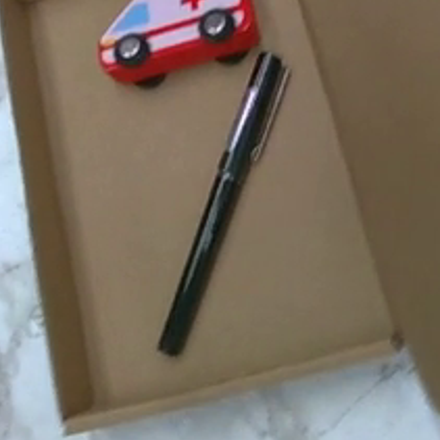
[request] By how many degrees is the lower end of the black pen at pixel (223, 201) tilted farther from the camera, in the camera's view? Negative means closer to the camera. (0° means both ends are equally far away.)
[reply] -3
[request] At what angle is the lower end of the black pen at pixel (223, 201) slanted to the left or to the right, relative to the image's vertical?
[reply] 21 degrees left
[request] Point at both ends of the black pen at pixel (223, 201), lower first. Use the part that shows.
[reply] (165, 353) and (279, 56)
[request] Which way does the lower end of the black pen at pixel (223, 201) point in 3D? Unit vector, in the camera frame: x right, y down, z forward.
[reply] (-0.36, 0.93, -0.02)
